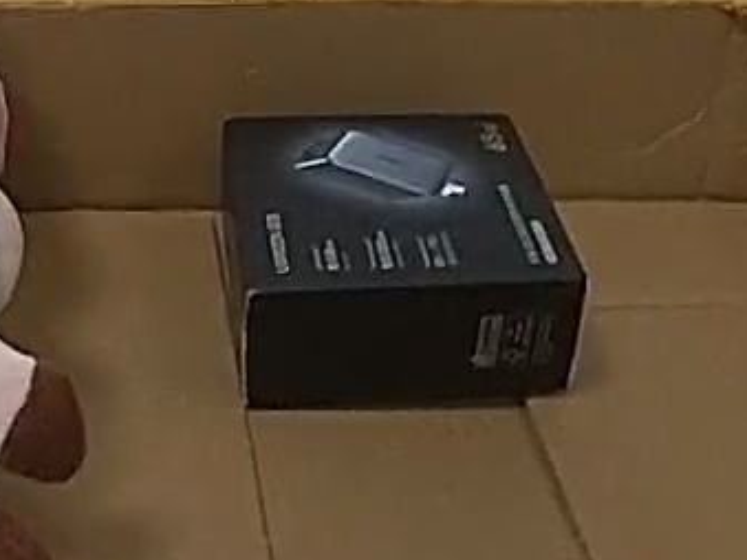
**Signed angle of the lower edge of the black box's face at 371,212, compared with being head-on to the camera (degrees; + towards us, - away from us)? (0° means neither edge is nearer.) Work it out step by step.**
Normal (right, down, forward): x=0.07, y=-0.80, z=-0.59
Result: 56

